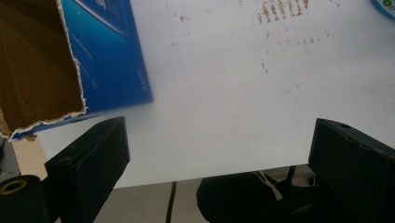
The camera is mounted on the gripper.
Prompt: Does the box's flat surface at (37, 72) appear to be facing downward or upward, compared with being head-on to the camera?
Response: up

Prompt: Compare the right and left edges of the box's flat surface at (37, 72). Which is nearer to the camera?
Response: the left edge

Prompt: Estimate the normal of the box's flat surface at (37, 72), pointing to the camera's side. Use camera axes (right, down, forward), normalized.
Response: [0.96, -0.19, -0.20]

